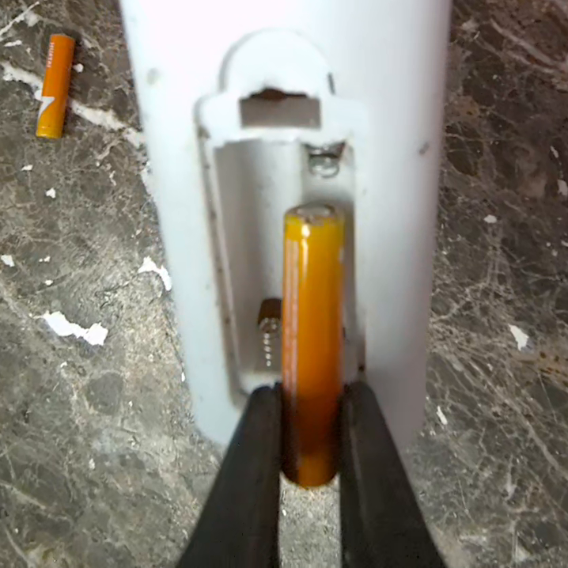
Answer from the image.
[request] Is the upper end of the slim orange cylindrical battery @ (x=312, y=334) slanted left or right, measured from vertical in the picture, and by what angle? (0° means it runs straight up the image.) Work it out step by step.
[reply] Ends: upper (x=312, y=204); lower (x=311, y=487)
Result: 0 degrees
